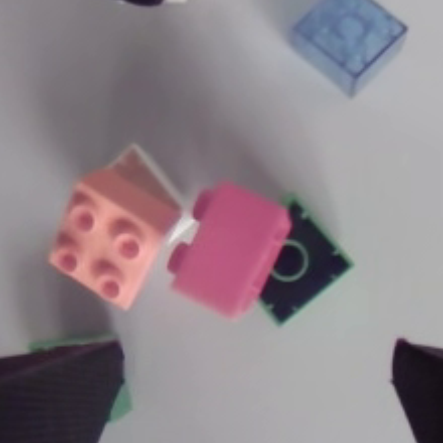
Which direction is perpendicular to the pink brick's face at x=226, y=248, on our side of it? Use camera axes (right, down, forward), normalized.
x=-0.20, y=-0.12, z=-0.97
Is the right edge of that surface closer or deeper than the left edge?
Closer
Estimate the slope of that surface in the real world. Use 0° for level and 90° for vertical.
1 deg
